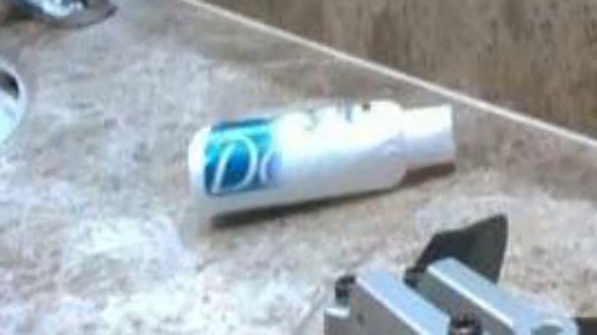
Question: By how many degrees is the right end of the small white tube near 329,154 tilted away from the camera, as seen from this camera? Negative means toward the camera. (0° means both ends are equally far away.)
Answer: -6

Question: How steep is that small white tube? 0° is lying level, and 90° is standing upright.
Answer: 49 degrees

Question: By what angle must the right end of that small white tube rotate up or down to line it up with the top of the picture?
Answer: turn it 9 degrees down

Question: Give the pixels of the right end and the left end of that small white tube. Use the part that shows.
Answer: 453,135 and 188,176

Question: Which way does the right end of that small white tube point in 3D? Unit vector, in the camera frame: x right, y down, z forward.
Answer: x=0.99, y=-0.10, z=-0.14

